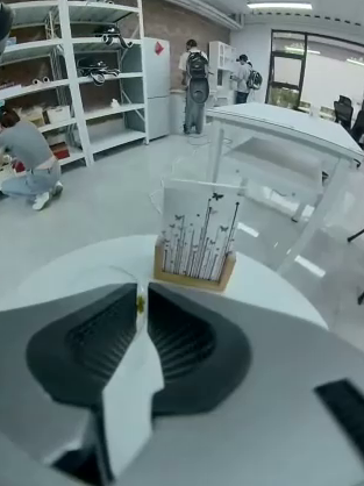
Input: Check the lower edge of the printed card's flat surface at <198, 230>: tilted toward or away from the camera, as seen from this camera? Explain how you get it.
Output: Normal (right, down, forward): x=-0.14, y=0.55, z=-0.83
Result: away from the camera
